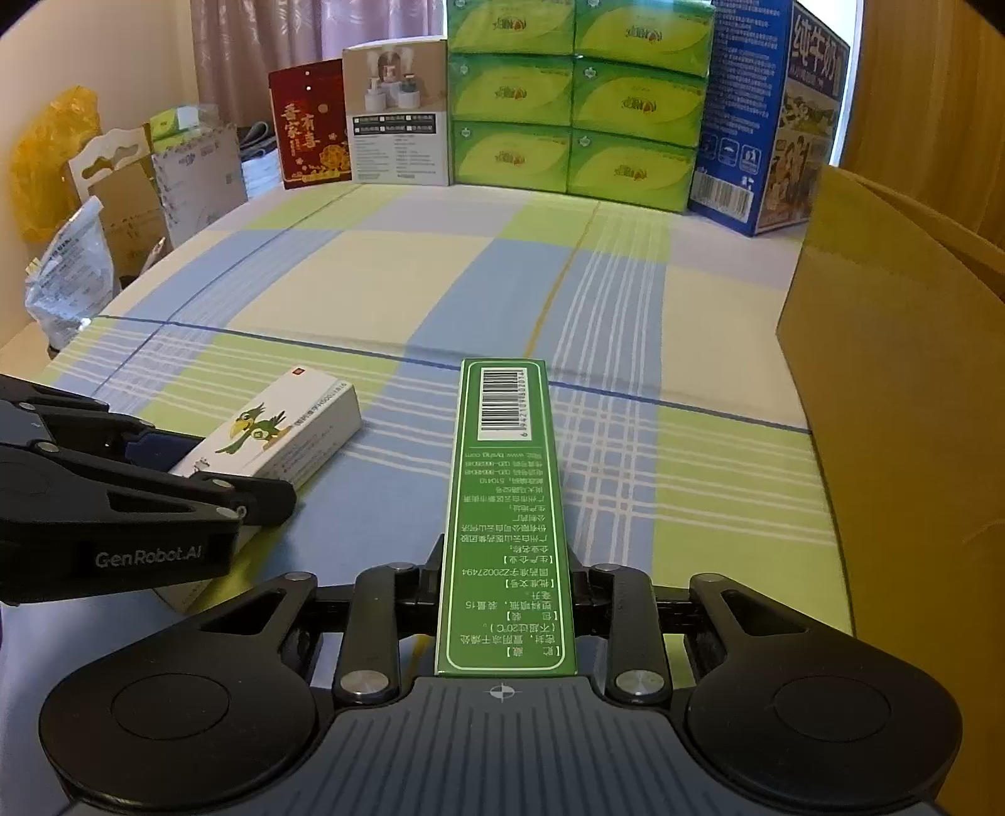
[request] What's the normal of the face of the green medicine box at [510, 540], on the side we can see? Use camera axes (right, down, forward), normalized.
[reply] x=-0.01, y=-0.78, z=-0.63
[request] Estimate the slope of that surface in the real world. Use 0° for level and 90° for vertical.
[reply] 5°
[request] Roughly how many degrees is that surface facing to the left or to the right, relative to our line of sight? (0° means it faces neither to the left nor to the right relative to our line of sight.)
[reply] 0°
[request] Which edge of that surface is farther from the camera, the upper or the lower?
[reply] Upper
